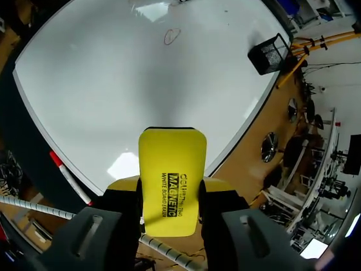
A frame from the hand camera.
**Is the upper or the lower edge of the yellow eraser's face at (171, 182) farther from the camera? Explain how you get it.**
Normal (right, down, forward): [0.12, 0.10, -0.99]
Result: Lower

